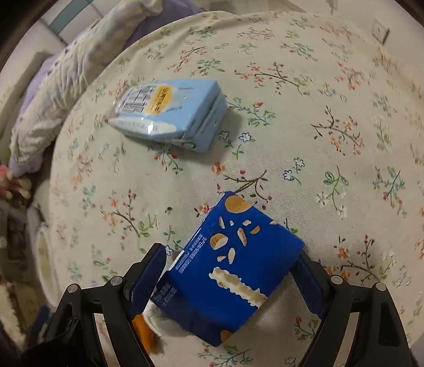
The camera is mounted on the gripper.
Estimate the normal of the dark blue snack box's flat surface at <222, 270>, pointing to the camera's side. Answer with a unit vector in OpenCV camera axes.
[-0.18, -0.32, -0.93]

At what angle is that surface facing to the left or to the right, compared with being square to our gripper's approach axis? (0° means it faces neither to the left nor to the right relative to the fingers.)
Left by 7°

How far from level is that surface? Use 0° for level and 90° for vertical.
6°

